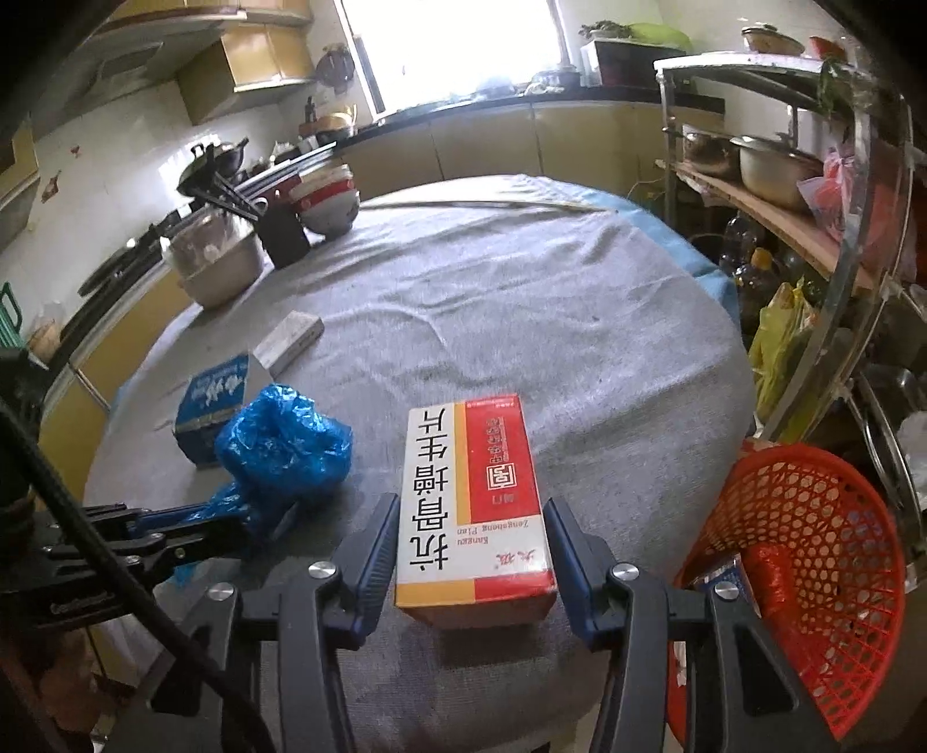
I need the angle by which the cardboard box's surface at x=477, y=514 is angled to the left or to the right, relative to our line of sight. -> 10 degrees left
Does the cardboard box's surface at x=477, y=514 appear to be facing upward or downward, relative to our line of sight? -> up
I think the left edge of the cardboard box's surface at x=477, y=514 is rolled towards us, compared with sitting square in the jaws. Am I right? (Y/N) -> N
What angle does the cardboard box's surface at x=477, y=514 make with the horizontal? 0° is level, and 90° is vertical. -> 6 degrees
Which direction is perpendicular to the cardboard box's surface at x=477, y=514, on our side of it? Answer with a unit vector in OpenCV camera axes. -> [-0.18, -0.77, -0.62]
